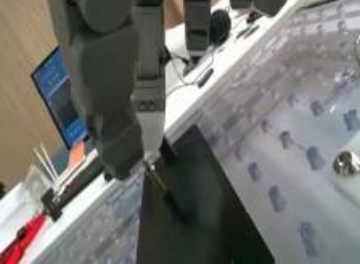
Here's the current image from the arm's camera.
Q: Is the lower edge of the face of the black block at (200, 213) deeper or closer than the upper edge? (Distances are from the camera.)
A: Closer
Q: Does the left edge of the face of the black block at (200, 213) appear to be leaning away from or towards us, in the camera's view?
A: Away
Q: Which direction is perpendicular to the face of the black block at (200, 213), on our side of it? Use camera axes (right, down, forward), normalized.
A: (-0.58, -0.77, -0.28)
